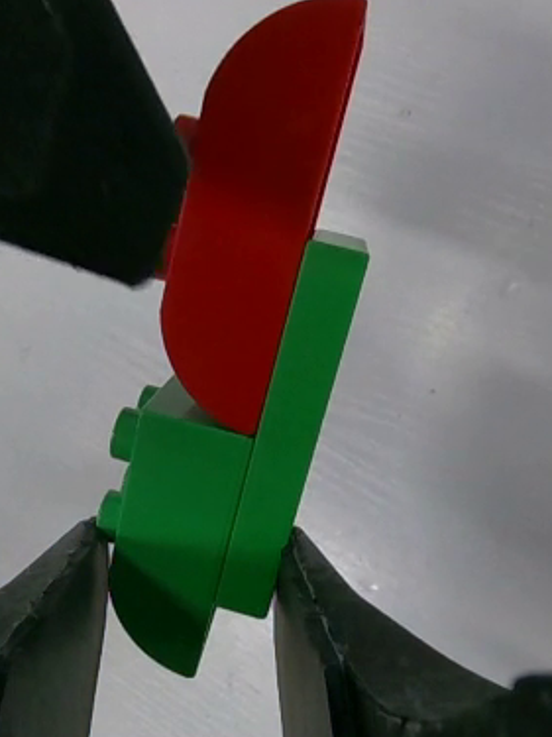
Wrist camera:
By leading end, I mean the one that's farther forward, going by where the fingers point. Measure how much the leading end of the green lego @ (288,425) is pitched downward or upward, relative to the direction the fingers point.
up by 64 degrees
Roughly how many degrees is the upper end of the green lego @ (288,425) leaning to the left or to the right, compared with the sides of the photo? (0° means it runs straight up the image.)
right by 15 degrees
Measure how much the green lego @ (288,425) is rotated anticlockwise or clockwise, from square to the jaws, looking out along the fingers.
clockwise by 13 degrees
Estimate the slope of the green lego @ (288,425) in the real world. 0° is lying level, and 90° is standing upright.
19 degrees
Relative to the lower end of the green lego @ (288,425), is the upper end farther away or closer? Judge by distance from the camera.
closer
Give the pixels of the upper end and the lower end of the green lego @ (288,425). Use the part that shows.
(339,234) and (238,612)
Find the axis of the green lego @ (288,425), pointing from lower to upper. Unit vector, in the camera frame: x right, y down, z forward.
[0.23, -0.93, -0.29]
